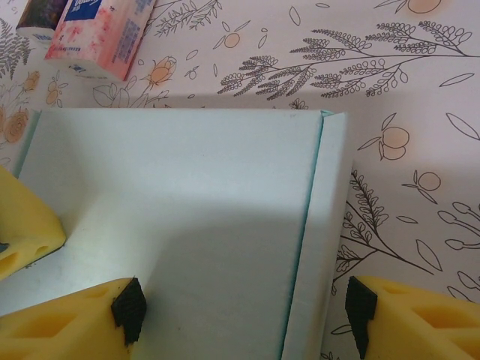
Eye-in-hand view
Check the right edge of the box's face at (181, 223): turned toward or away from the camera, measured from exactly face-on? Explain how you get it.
Normal (right, down, forward): (-0.40, -0.22, -0.89)
Result: Toward.
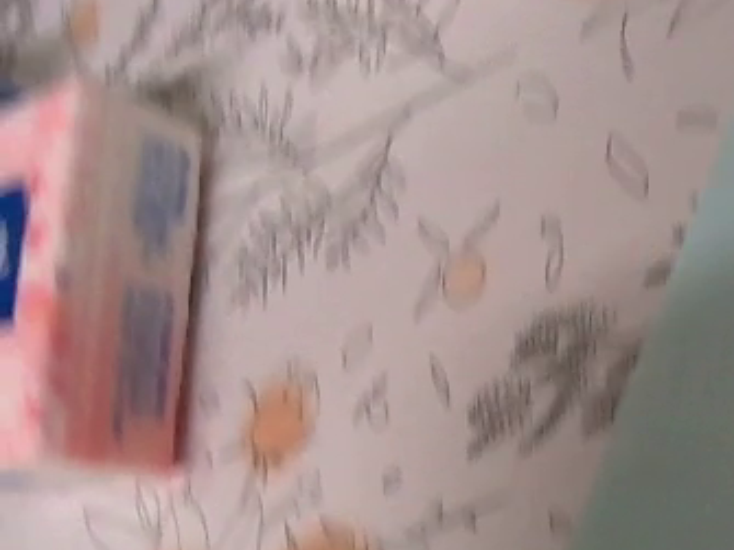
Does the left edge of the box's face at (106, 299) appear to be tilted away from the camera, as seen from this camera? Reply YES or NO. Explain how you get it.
Normal (right, down, forward): (0.69, -0.20, -0.69)
Result: NO
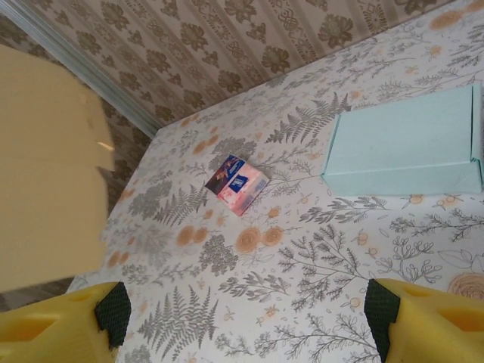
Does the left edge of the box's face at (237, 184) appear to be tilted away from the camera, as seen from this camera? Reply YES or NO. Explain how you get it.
Normal (right, down, forward): (-0.59, -0.56, -0.58)
Result: YES
